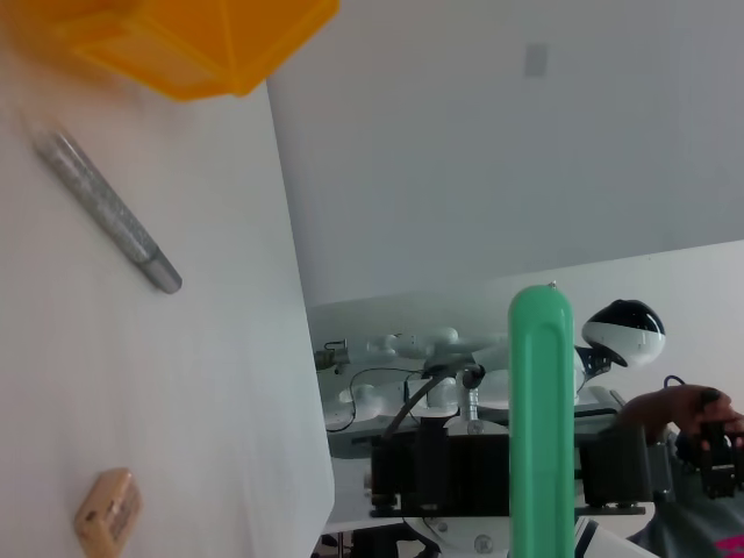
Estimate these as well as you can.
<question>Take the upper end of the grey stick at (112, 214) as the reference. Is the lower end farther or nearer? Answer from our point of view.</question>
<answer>Farther</answer>
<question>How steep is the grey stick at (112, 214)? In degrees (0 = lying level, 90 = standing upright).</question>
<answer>1°</answer>
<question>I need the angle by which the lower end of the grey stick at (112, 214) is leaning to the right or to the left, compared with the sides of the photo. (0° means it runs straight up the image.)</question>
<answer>To the right by 39°</answer>
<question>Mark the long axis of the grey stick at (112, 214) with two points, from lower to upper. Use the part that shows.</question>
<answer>(175, 292) and (43, 130)</answer>
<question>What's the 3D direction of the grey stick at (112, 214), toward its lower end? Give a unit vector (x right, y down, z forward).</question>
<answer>x=0.22, y=0.56, z=0.80</answer>
